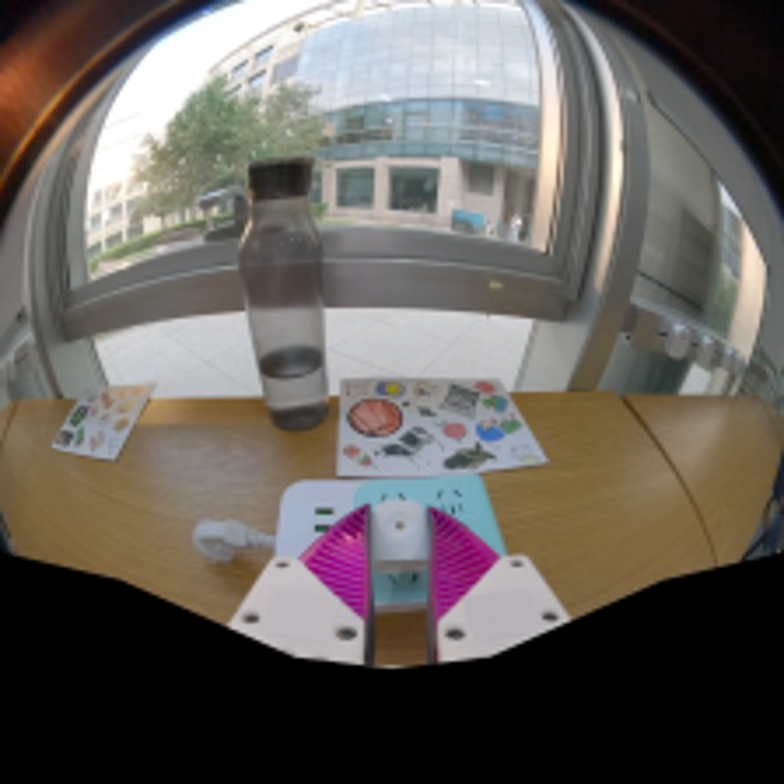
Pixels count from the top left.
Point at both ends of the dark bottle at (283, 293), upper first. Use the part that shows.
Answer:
(281, 159) and (301, 429)
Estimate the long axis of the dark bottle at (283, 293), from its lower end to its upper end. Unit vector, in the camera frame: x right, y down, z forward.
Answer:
(0.04, -0.84, -0.54)
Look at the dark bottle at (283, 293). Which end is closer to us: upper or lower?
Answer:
The upper end.
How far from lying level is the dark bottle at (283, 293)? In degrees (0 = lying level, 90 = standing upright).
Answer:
86 degrees.
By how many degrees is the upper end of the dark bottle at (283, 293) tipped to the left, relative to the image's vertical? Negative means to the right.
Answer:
4
